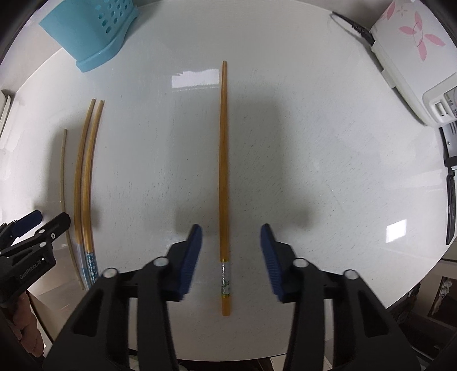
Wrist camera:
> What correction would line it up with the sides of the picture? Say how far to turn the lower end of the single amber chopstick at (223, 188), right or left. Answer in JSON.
{"turn": "left", "degrees": 1}
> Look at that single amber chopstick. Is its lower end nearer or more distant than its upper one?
Nearer
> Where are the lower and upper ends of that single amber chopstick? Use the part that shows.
(226, 316) and (224, 61)
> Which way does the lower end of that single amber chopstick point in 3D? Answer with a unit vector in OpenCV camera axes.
(0.01, 0.99, -0.10)
